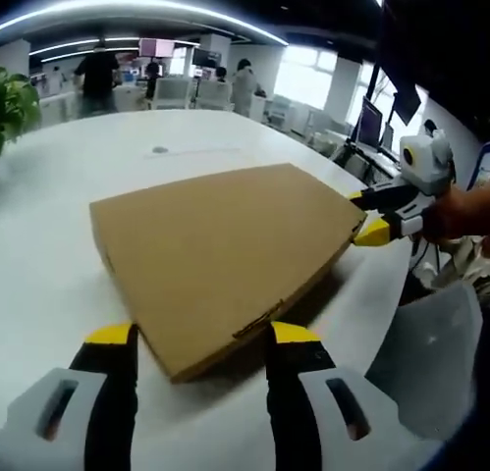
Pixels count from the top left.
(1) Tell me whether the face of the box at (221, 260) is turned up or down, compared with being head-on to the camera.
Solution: up
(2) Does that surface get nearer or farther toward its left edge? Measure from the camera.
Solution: nearer
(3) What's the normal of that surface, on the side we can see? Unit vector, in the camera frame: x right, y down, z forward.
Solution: (0.27, -0.71, -0.65)
